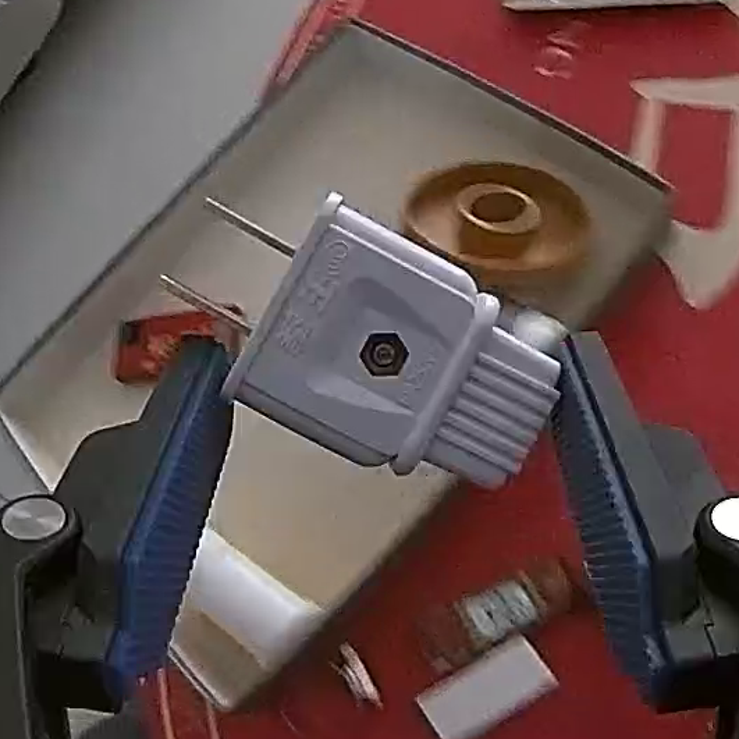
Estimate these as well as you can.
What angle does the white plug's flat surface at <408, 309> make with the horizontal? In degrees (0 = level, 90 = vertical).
33°

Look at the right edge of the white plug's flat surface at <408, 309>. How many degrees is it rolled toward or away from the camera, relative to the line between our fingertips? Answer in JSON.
{"direction": "away", "degrees": 3}

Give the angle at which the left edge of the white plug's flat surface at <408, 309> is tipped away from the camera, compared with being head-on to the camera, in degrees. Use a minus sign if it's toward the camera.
-5

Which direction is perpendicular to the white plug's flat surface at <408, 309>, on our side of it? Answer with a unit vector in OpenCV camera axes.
(0.04, 0.13, -0.99)

